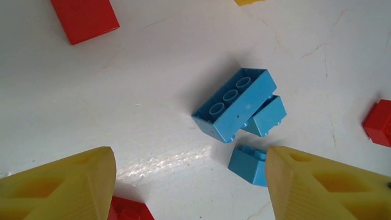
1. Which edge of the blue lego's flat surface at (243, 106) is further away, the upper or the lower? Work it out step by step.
Normal (right, down, forward): x=0.47, y=0.16, z=-0.87
Result: Lower.
